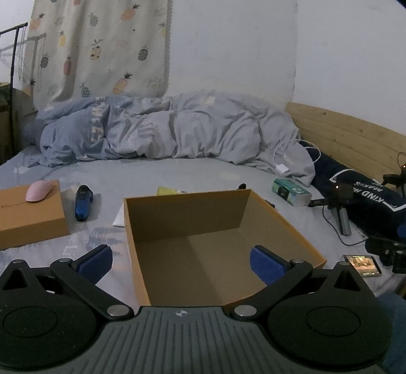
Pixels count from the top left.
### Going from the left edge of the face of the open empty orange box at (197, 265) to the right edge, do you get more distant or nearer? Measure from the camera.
more distant

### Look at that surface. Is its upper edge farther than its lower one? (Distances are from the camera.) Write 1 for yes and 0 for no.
1

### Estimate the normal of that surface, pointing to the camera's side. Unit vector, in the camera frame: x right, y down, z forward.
(0.14, -0.90, -0.42)

